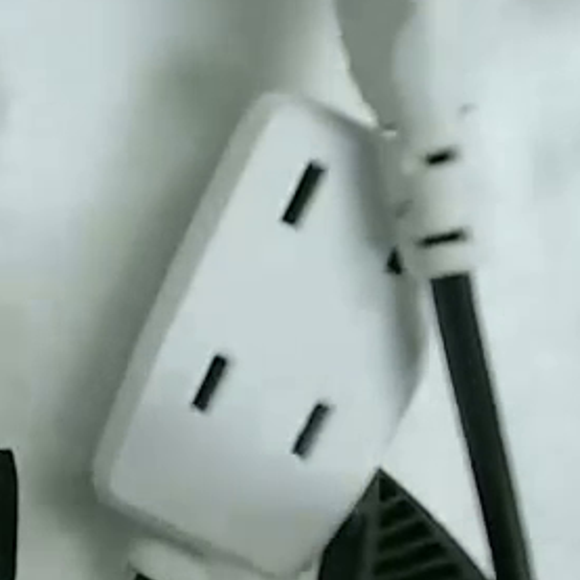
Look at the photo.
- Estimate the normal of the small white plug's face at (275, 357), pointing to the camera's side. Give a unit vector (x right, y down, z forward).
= x=0.13, y=0.07, z=-0.99
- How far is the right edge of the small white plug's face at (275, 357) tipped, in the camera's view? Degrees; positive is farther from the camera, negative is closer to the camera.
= 7
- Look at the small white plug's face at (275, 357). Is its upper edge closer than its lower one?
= Yes
